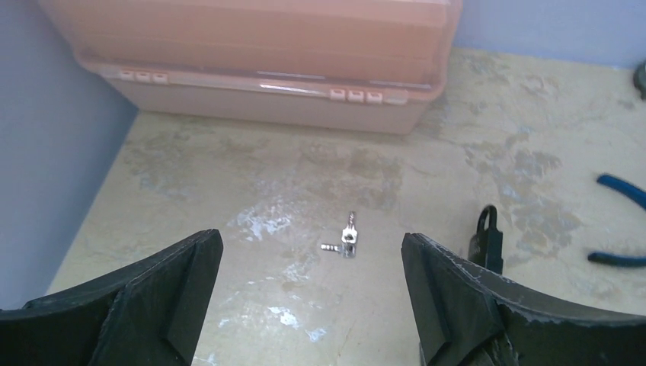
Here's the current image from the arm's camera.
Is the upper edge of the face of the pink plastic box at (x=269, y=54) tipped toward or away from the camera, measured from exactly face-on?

Toward the camera

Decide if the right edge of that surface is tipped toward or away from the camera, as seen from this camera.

Toward the camera

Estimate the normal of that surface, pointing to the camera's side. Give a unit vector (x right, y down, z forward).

(-0.14, 0.88, -0.45)

